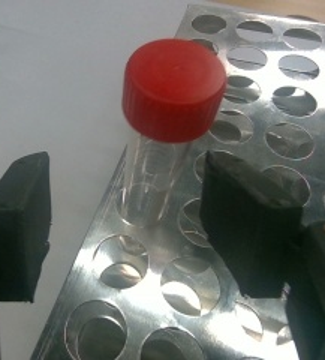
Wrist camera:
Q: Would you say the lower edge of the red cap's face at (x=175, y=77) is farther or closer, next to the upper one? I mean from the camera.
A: closer
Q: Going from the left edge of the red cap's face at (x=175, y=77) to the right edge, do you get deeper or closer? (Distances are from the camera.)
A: deeper
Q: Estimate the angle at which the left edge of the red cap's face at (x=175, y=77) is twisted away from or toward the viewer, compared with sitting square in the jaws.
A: 2 degrees away from the viewer
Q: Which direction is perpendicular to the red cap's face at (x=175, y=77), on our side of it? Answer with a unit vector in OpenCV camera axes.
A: [0.13, -0.49, -0.86]
